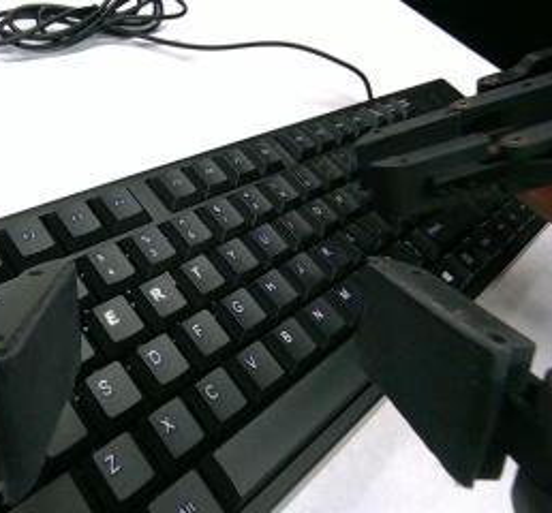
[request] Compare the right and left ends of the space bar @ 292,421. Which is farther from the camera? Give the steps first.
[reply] Ends: left 215,490; right 367,354
Axis, right to left (right, down, forward): x=-0.62, y=0.35, z=-0.70
Result: Right
